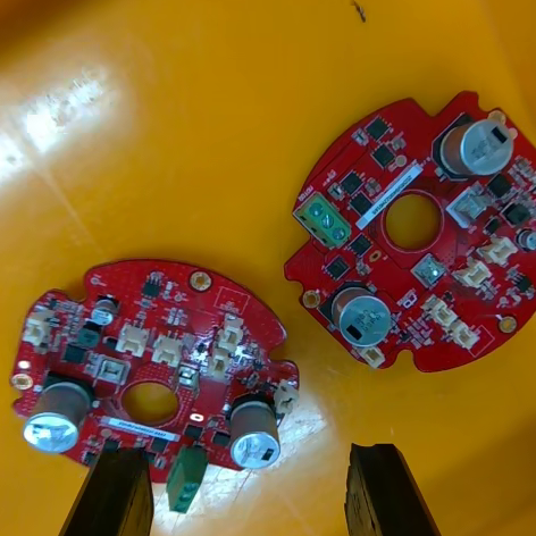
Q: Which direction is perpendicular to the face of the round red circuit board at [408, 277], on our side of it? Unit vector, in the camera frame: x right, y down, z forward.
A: [0.03, 0.16, -0.99]
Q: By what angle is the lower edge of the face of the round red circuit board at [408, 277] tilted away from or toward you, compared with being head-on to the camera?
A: 11° away
